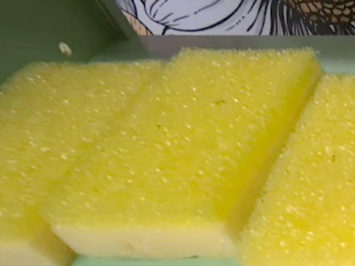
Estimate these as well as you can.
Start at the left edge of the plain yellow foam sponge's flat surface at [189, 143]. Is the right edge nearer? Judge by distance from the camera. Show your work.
Normal (right, down, forward): (-0.45, -0.80, -0.41)
Result: Yes
